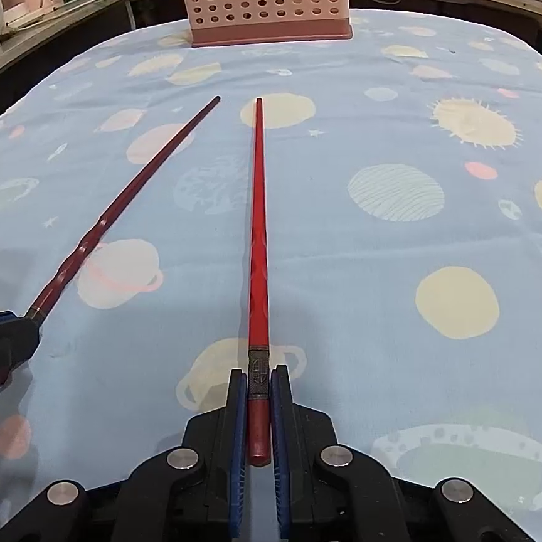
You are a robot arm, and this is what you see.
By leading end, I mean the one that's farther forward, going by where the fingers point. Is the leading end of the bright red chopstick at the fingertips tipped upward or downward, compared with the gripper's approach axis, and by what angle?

35 deg up

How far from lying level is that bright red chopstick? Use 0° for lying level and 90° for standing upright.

2 deg

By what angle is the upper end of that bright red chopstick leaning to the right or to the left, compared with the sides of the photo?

0 deg

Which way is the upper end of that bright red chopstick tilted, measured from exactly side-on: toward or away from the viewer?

away

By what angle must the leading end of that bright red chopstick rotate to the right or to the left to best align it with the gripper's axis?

0 deg

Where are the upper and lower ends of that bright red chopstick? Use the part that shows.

(258, 98) and (259, 466)

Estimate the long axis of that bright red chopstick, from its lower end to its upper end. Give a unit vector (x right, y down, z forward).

x=-0.02, y=-0.74, z=0.67

